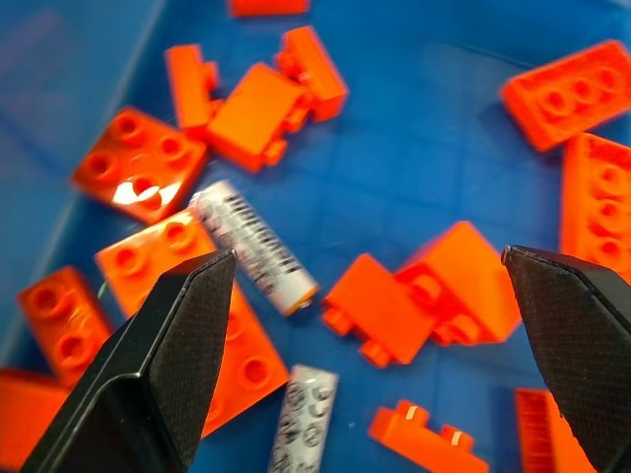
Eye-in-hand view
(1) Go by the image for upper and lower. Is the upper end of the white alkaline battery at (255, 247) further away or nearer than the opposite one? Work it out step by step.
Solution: Ends: upper (204, 187); lower (305, 305)
Axis, lower to upper (right, down, forward): [-0.66, -0.74, 0.13]
Result: further away
